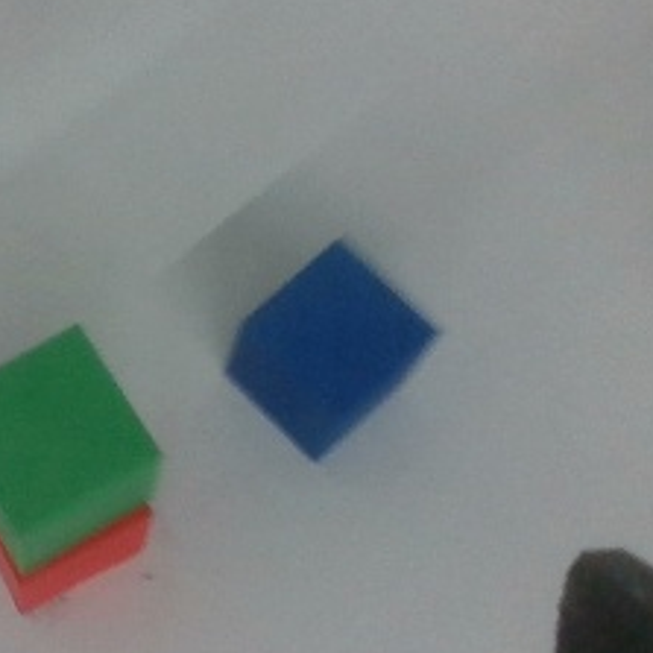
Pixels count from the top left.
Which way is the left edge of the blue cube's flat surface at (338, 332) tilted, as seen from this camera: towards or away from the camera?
towards the camera

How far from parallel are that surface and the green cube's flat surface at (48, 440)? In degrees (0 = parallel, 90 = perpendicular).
2°

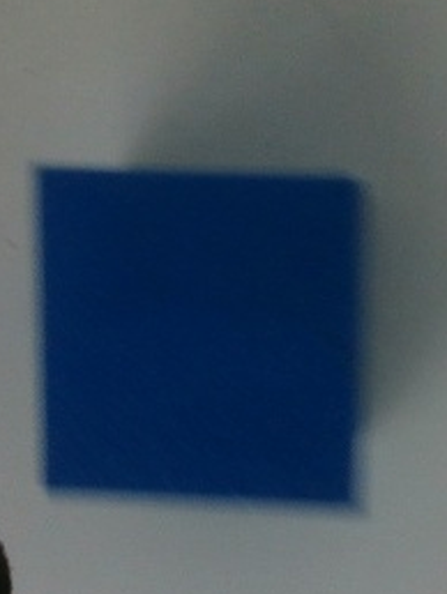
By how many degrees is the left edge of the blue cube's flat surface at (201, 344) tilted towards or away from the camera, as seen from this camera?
6° away from the camera

